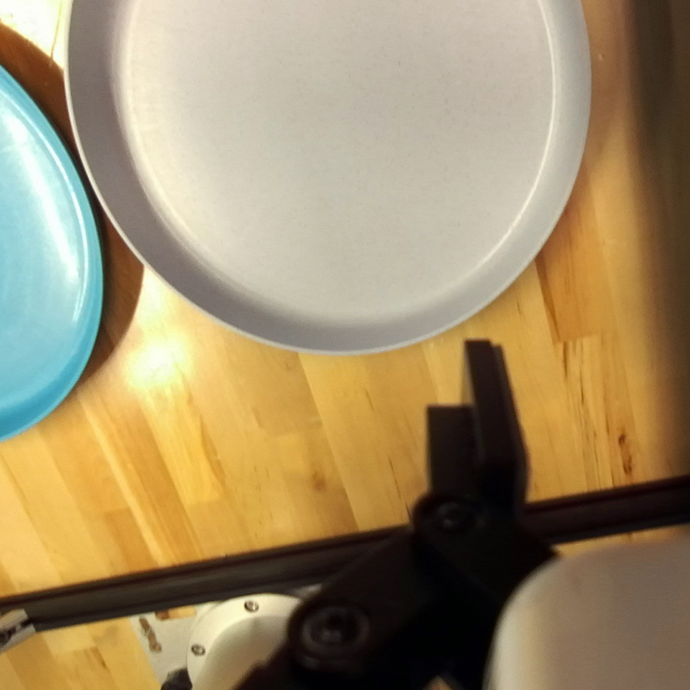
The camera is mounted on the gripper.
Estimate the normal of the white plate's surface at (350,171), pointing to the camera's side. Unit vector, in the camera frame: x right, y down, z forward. x=-0.17, y=0.32, z=-0.93
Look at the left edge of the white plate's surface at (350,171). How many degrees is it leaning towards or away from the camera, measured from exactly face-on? 10 degrees away.
